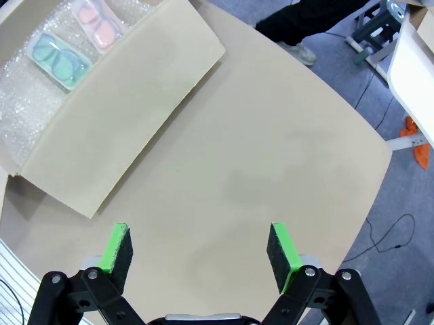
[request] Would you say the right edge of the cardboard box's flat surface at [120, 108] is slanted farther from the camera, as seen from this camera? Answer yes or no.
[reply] yes
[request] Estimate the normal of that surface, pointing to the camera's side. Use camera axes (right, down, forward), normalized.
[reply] x=0.60, y=0.29, z=-0.75
